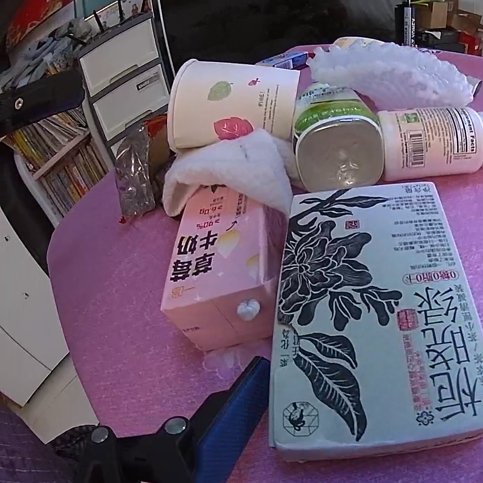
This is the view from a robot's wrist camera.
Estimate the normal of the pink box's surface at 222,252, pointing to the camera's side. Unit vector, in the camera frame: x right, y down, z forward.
(-0.37, -0.69, -0.62)

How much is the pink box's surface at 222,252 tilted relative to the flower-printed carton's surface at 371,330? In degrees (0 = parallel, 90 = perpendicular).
1 degree

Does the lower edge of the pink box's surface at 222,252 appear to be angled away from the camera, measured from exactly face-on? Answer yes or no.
no

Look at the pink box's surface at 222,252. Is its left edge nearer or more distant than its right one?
more distant

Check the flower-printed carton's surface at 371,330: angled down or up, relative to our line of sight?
up

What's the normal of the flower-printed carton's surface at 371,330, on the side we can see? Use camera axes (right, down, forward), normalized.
(-0.38, -0.68, -0.63)

